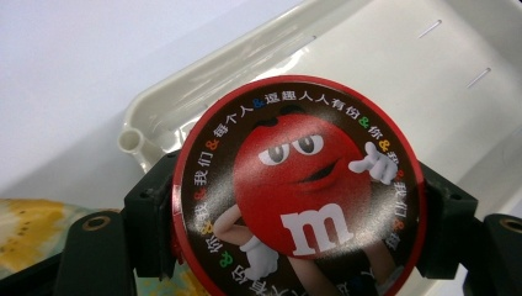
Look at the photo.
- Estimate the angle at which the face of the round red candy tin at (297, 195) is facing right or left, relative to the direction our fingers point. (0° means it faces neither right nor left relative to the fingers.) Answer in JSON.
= {"direction": "right", "degrees": 4}
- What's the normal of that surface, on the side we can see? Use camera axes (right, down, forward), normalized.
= x=0.06, y=-0.22, z=-0.97
